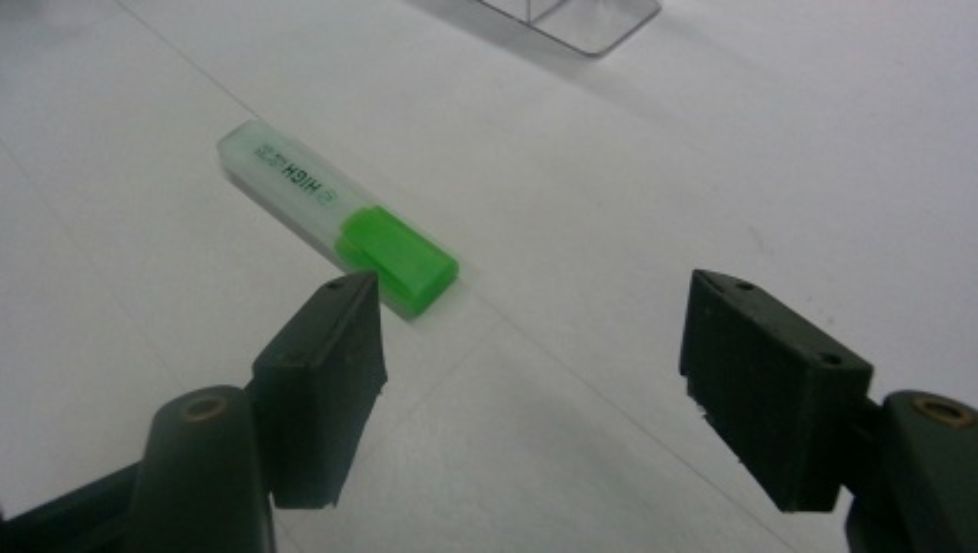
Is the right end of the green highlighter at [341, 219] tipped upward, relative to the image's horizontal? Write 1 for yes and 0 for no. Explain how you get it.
Ends: right [440, 297]; left [229, 131]
Result: 0
